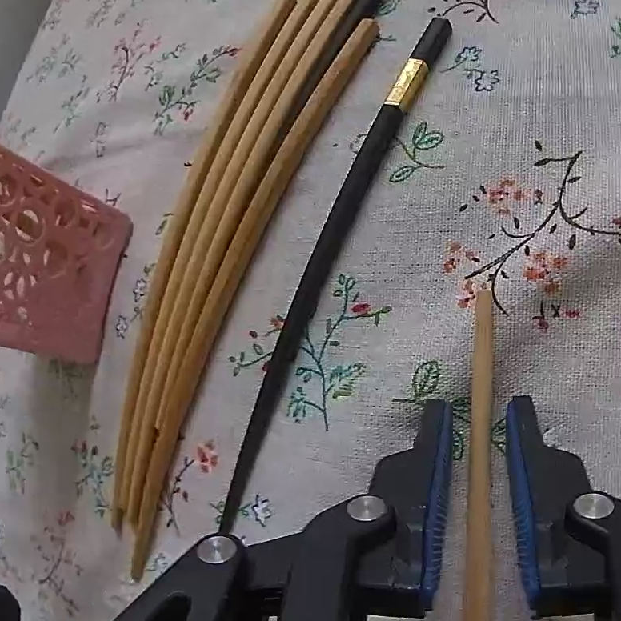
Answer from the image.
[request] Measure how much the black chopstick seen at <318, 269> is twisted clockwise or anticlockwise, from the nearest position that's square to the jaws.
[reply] clockwise by 24°
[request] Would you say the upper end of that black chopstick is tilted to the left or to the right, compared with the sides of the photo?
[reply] right
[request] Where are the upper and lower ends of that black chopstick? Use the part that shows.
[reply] <444, 19> and <224, 533>
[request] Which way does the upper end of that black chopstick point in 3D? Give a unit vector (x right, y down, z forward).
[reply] x=0.39, y=-0.92, z=-0.06
